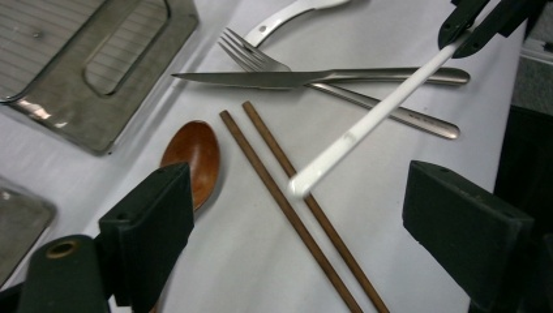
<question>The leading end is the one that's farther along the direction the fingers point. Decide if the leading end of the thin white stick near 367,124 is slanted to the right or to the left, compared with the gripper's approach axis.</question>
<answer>Right.</answer>
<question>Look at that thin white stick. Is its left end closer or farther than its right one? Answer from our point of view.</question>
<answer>Closer.</answer>
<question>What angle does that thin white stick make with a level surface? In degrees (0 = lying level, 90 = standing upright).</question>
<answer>11 deg.</answer>
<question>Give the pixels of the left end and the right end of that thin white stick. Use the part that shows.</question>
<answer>290,194 and 462,37</answer>
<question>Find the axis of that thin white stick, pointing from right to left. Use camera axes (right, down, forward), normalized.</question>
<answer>x=-0.71, y=0.57, z=-0.41</answer>
